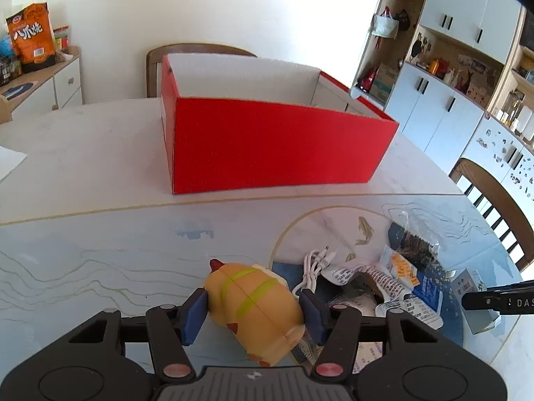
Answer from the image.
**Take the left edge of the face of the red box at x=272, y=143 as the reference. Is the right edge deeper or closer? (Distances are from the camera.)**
deeper

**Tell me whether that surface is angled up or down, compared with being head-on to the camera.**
down

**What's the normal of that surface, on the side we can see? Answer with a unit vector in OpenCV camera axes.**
x=0.34, y=0.71, z=-0.61

